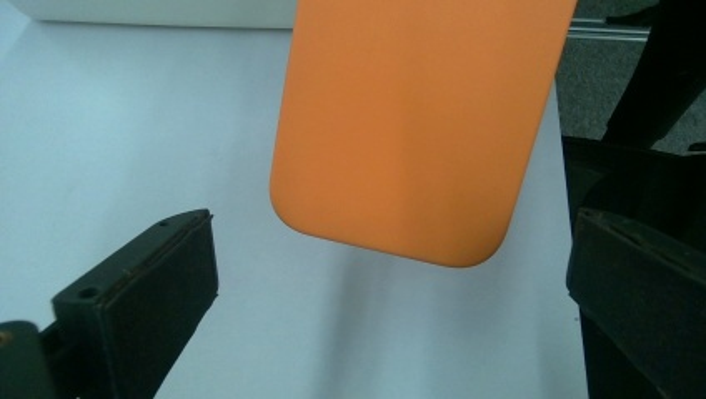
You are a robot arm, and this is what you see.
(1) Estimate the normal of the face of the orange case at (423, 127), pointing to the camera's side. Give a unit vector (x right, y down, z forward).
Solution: (-0.13, 0.19, -0.97)
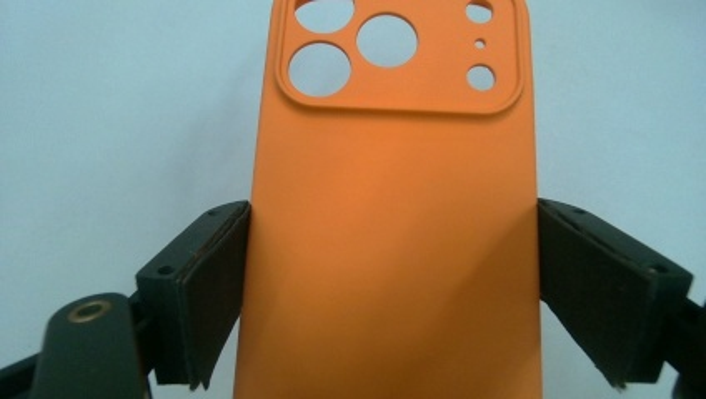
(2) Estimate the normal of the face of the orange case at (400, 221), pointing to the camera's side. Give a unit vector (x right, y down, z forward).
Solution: (0.00, -0.15, -0.99)
